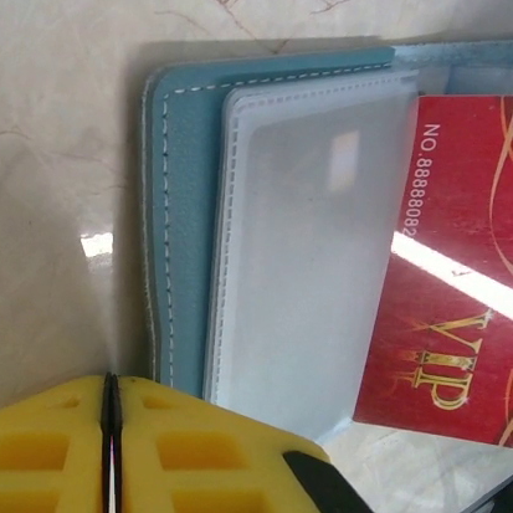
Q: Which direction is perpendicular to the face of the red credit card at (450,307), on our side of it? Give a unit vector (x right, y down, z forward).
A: [-0.04, 0.43, -0.90]
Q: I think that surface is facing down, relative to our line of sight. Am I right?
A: Yes
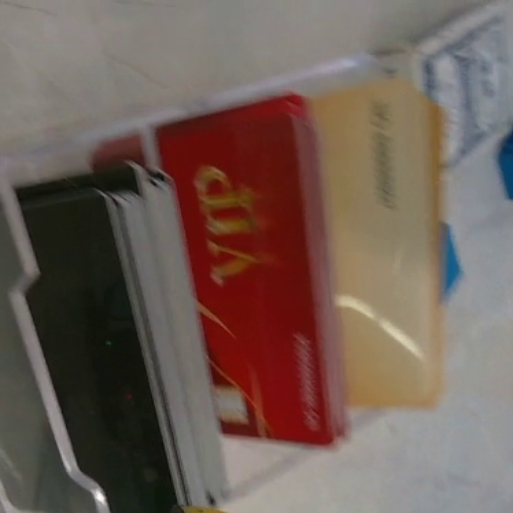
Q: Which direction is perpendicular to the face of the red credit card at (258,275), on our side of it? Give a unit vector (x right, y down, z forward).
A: [-0.18, 0.27, -0.95]
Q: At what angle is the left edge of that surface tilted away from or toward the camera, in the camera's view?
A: Away by 11°
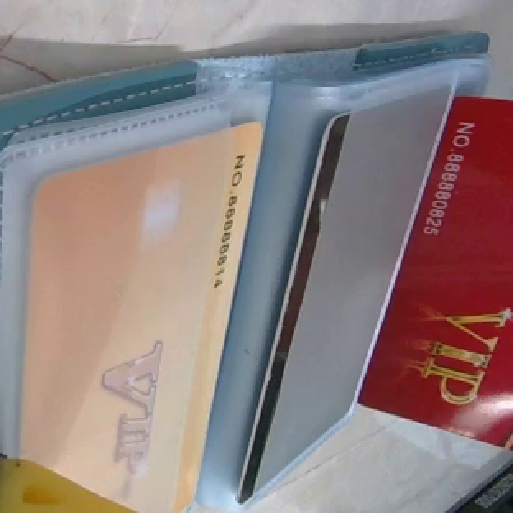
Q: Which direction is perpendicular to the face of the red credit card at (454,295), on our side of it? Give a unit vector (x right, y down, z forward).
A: [-0.27, 0.32, -0.91]
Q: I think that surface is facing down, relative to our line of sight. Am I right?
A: Yes
